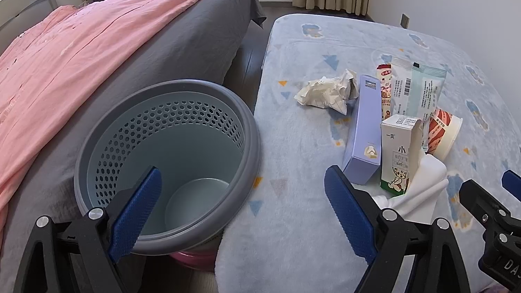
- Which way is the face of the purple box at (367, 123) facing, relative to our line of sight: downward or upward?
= Up.
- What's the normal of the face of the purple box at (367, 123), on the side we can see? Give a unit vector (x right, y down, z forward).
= (-0.02, -0.59, -0.81)
